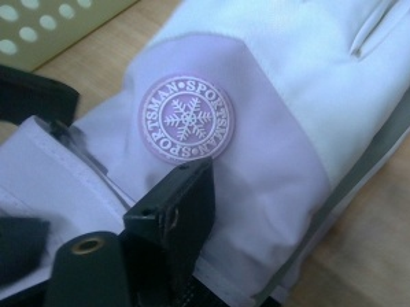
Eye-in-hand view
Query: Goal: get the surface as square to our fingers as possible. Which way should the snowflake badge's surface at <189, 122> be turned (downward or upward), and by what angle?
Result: Turn it downward by 6°.
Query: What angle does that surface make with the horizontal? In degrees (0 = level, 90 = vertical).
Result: 45°.
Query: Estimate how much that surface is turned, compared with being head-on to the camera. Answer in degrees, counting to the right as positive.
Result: -6
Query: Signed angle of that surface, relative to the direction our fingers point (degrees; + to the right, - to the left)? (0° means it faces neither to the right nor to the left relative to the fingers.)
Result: 12
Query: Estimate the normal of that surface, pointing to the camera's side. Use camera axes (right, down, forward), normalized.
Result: [-0.06, 0.17, -0.98]
